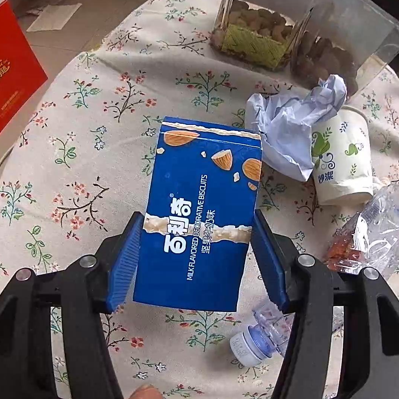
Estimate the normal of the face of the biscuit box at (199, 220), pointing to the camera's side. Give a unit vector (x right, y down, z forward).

x=0.05, y=-0.03, z=-1.00

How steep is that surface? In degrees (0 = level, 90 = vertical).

9°

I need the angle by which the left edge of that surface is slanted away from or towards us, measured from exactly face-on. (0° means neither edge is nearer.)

3° towards

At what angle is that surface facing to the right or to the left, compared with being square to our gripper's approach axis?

2° right

